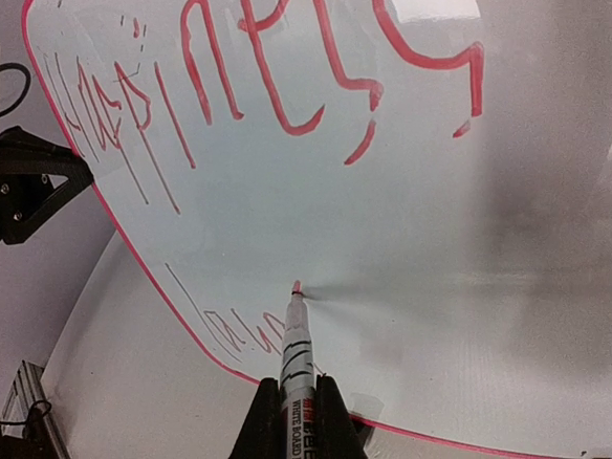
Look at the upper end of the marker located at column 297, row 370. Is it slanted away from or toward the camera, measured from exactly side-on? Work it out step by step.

Ends: upper column 296, row 281; lower column 298, row 458
Axis, lower to upper (right, down, forward): x=-0.03, y=-0.28, z=0.96
Result: away

